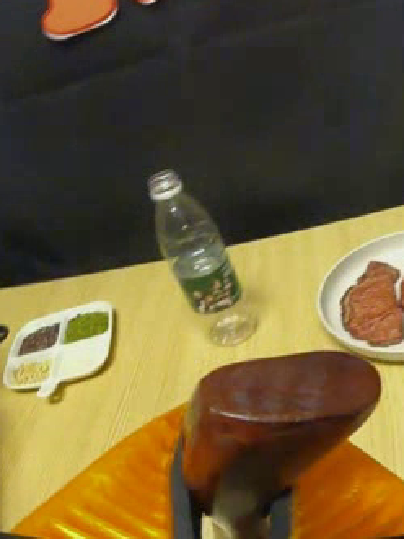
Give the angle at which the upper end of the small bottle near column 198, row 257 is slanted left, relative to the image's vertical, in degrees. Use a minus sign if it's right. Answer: 26
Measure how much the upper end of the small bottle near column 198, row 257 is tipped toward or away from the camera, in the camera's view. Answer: 24° toward
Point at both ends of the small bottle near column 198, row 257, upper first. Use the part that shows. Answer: column 157, row 172 and column 240, row 342
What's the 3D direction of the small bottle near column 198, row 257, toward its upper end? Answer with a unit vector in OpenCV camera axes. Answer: (-0.36, -0.84, -0.41)
